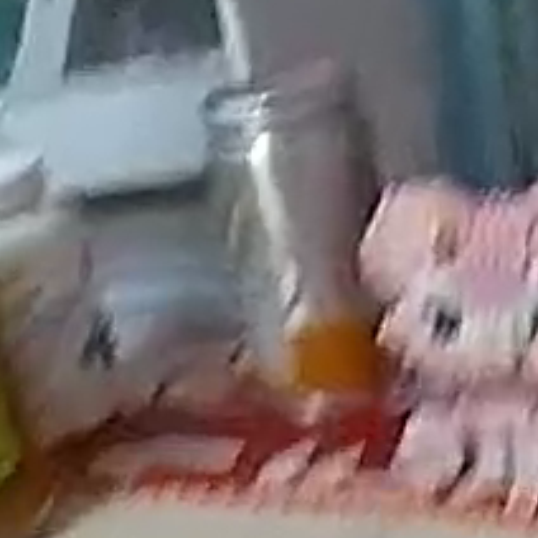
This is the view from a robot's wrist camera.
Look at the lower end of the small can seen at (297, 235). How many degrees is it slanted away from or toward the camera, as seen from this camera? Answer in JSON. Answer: {"direction": "away", "degrees": 12}
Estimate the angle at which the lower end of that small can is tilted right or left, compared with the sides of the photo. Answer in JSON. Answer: {"direction": "right", "degrees": 6}
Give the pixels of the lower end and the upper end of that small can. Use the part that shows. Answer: (315, 406) and (280, 66)
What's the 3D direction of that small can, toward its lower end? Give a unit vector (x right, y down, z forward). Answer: x=0.12, y=0.97, z=0.23
